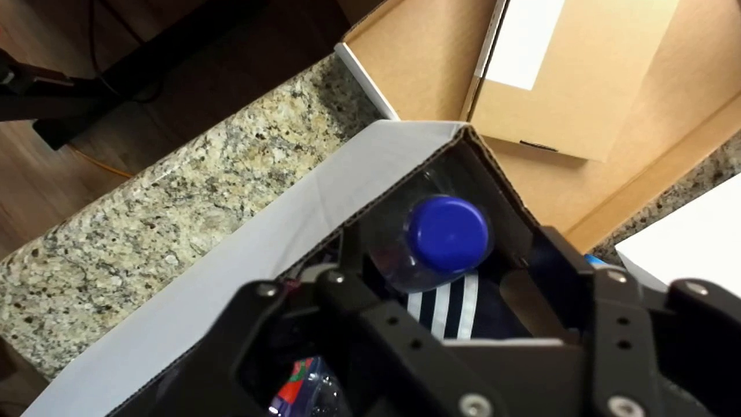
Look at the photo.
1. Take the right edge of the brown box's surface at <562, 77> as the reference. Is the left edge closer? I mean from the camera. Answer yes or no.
yes
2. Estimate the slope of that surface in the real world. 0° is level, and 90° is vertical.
10 deg
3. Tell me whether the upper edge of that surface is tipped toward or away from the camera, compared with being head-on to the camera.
toward
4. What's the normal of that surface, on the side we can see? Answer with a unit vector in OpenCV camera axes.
(0.12, 0.38, -0.92)
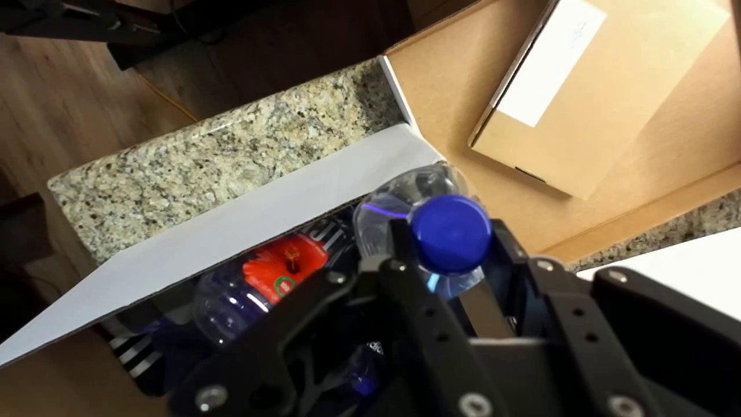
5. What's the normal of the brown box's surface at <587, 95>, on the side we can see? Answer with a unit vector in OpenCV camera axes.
(-0.03, 0.46, -0.89)
